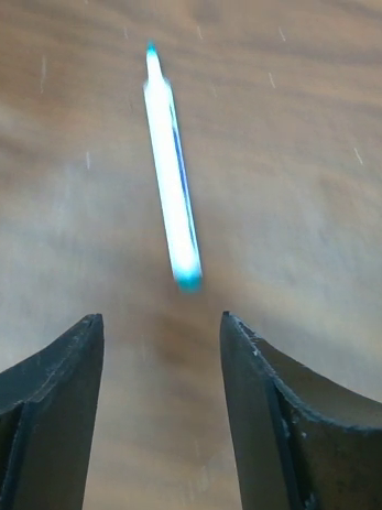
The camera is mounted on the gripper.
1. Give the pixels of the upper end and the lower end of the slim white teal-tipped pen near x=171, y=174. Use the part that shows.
x=150, y=43 and x=189, y=292
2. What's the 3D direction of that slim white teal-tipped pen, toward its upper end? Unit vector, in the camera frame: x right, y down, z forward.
[-0.15, -0.99, 0.02]
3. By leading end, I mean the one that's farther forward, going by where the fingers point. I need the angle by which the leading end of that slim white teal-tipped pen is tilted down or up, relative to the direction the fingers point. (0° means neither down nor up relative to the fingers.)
Up by 40 degrees
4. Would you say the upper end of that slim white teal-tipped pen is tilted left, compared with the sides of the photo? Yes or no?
Yes
